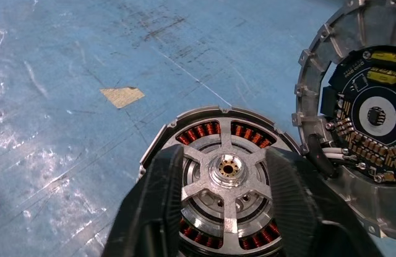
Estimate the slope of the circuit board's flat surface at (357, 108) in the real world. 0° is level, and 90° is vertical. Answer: 76°
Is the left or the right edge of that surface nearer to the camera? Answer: The right edge
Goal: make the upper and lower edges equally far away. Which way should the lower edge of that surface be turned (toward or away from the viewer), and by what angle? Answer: Turn it toward the viewer by 6°
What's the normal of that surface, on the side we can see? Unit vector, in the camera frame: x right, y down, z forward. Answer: [-0.89, 0.14, -0.43]
